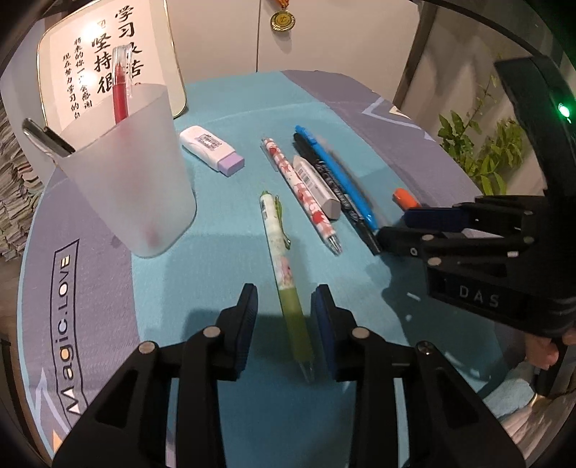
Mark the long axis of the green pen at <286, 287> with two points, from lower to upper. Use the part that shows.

<309, 381> and <265, 191>

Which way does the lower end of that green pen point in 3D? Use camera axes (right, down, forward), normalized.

[0.22, 0.84, -0.51]

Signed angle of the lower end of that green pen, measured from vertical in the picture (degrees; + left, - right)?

-13

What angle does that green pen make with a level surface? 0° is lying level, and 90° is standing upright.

0°.

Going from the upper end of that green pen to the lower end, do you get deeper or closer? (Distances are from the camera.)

Closer.

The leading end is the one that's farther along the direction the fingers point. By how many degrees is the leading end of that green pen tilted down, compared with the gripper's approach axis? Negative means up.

-44

